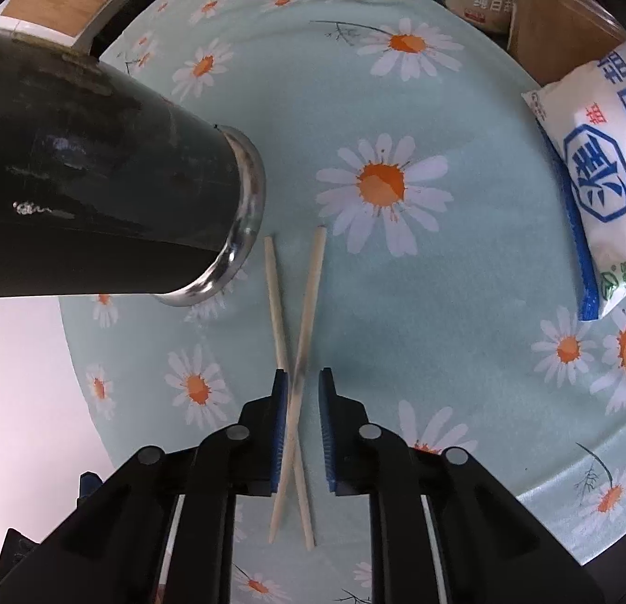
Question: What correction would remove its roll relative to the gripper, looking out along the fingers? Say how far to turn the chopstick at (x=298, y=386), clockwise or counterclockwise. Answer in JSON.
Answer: {"turn": "counterclockwise", "degrees": 8}

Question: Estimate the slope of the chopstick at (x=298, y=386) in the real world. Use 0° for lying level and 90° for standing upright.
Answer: 1°

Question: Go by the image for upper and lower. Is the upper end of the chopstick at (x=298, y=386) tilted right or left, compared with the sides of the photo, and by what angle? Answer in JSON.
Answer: {"direction": "right", "degrees": 8}

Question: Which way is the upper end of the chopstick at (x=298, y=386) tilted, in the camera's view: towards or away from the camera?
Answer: towards

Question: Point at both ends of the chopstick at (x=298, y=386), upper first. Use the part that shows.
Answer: (x=320, y=226) and (x=273, y=542)

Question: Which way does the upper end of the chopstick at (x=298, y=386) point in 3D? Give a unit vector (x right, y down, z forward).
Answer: [0.14, -0.99, -0.07]

